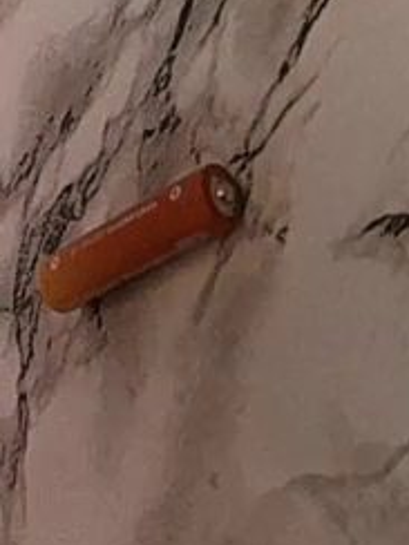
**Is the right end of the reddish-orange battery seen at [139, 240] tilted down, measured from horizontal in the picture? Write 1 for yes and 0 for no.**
0

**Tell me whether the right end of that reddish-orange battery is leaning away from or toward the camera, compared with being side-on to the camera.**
Toward the camera

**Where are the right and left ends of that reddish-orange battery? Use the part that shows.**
[237, 184] and [43, 300]

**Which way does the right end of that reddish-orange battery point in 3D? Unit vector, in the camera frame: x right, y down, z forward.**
(0.72, -0.34, -0.61)

